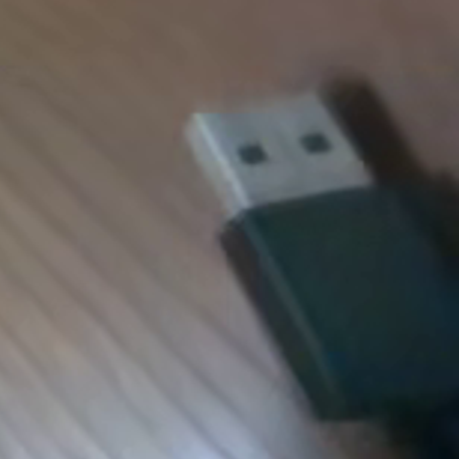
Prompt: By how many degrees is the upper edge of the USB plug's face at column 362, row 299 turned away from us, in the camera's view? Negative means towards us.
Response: 20

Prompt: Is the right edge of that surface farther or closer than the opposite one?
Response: Farther.

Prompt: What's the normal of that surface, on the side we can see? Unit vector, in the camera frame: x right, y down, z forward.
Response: x=0.16, y=-0.38, z=-0.91

